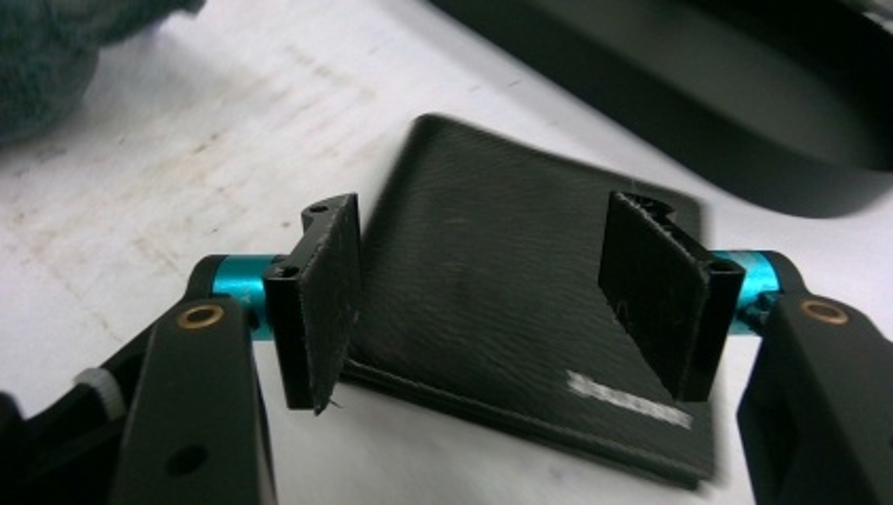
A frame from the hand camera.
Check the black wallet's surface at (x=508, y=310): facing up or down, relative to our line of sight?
Up
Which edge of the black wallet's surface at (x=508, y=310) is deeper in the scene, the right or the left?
Right
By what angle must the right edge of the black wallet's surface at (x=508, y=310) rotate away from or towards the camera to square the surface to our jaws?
Turn it 8 deg towards the camera
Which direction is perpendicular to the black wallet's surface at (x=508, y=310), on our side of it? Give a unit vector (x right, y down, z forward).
(0.14, -0.52, -0.84)
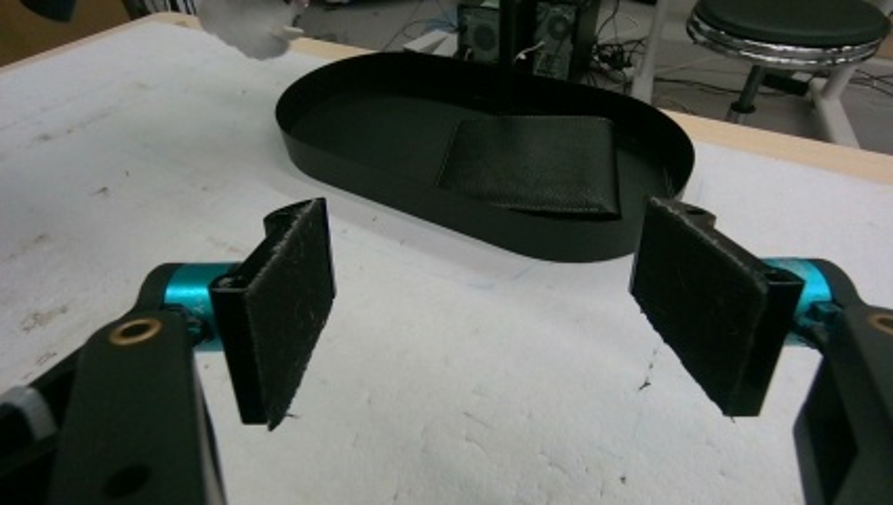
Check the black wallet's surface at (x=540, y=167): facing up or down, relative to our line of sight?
Up
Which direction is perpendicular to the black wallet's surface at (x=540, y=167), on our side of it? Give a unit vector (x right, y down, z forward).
(-0.12, -0.68, -0.73)
